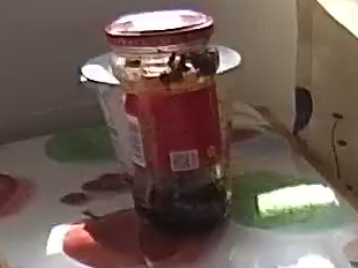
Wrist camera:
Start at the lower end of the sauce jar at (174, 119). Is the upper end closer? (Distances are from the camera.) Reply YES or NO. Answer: YES
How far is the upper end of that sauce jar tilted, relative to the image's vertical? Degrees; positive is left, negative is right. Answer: 6
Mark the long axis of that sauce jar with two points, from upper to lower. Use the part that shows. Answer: (161, 10) and (184, 229)
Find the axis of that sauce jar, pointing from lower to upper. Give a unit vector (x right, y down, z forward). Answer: [-0.07, -0.94, -0.35]
